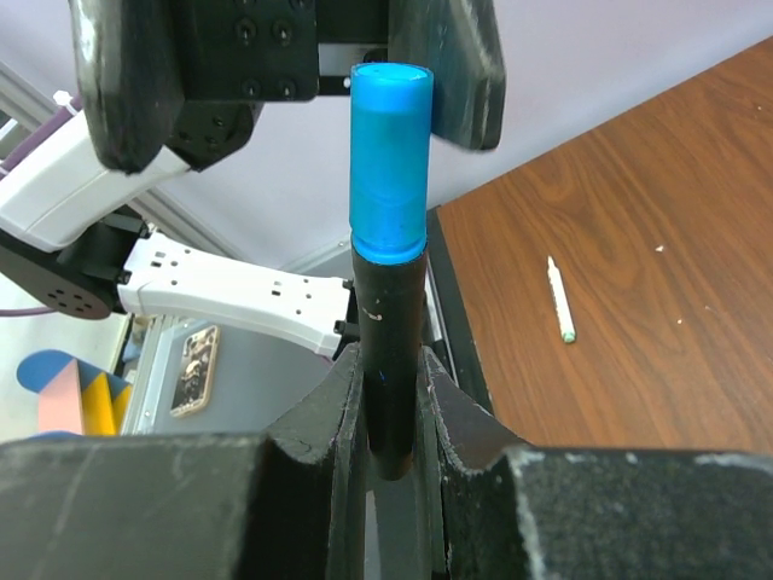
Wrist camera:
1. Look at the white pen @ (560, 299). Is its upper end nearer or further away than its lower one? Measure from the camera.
Further away.
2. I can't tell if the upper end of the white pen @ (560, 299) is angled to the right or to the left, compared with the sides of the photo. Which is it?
Left.
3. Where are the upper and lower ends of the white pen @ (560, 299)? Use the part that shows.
(550, 256) and (570, 342)
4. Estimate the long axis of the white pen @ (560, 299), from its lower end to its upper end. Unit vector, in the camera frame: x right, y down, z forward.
x=0.03, y=-0.78, z=0.62
